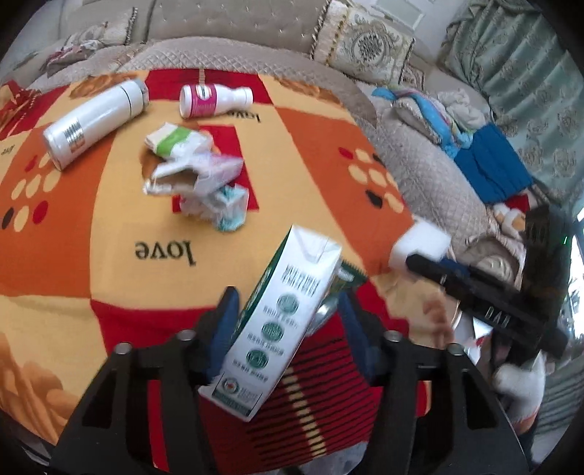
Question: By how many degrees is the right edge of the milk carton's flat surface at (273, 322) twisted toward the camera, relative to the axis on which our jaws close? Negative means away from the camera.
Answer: 4

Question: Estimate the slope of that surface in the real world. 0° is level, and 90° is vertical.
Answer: 25 degrees.

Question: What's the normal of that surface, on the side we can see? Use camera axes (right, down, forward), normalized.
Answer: [-0.04, -0.29, -0.96]

